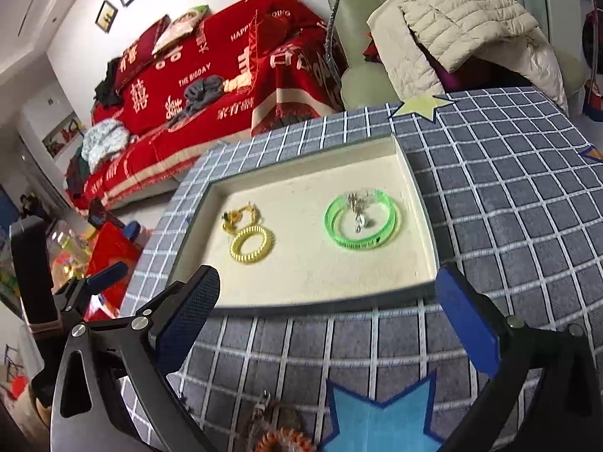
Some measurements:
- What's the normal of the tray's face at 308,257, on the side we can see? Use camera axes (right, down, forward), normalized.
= (-0.36, -0.61, -0.71)
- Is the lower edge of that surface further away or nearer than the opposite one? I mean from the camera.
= nearer
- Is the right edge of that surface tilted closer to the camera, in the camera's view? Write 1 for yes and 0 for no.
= 1
